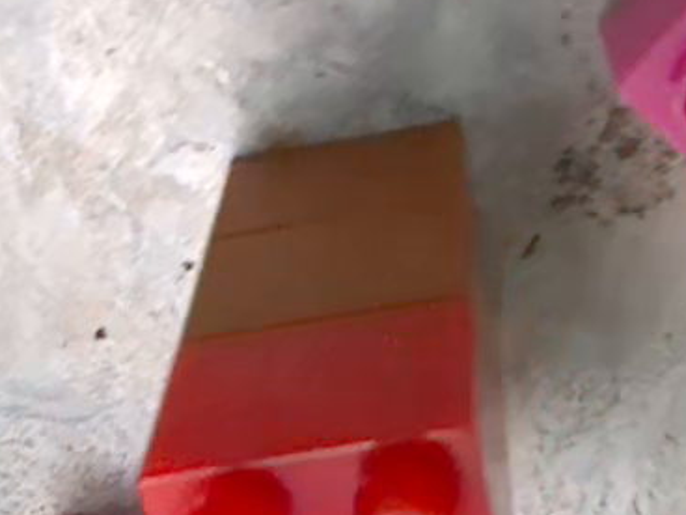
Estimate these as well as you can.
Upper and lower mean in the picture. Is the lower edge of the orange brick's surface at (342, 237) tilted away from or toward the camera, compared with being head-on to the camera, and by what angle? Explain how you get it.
Normal (right, down, forward): (-0.17, -0.83, -0.53)
Result: 58 degrees toward
